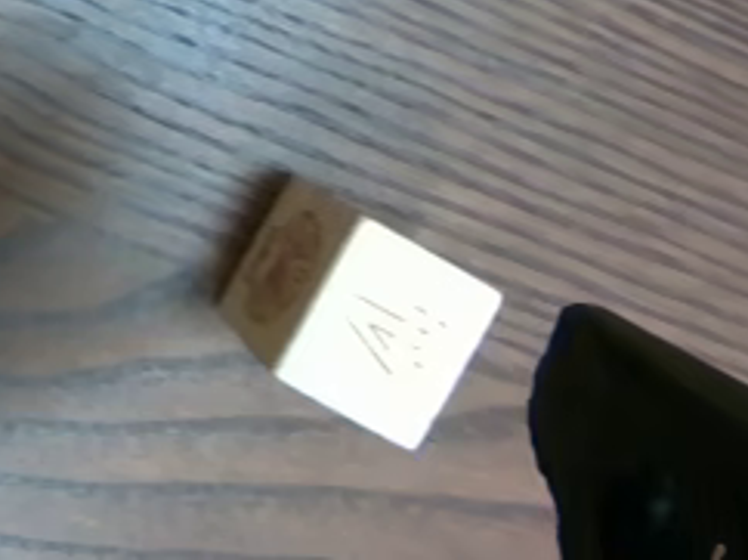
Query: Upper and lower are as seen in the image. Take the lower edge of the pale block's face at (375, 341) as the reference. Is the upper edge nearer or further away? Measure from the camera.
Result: nearer
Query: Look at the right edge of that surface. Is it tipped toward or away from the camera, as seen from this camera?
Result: away
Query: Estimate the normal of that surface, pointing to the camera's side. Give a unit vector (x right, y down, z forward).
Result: (0.44, 0.30, -0.85)
